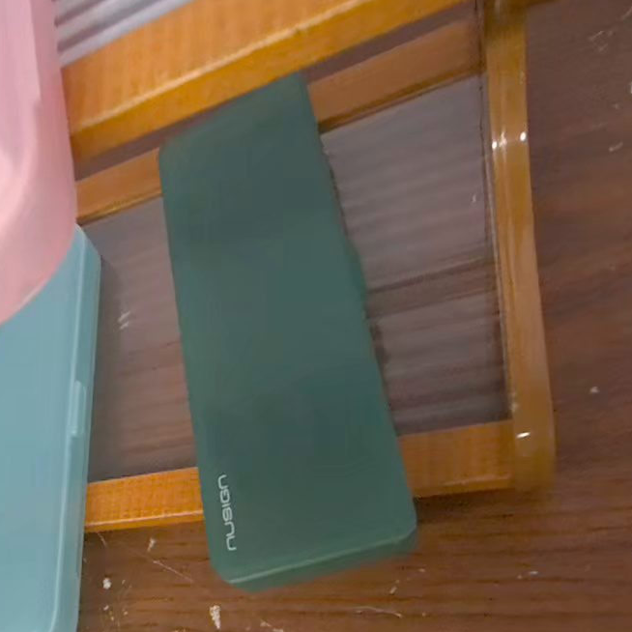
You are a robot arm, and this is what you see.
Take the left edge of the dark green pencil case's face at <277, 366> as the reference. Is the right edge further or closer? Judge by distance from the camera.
closer

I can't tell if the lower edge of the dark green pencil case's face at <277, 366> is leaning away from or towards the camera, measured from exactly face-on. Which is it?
towards

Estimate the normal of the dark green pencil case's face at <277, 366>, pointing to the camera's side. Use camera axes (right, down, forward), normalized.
[-0.26, -0.54, -0.80]

